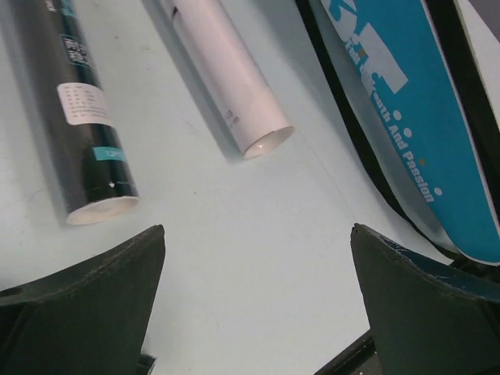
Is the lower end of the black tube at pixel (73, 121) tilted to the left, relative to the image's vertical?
No.
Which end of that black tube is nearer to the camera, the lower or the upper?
Lower.
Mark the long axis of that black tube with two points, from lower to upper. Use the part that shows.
(104, 219) and (34, 0)
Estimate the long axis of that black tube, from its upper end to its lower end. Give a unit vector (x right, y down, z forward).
[0.37, 0.91, -0.20]
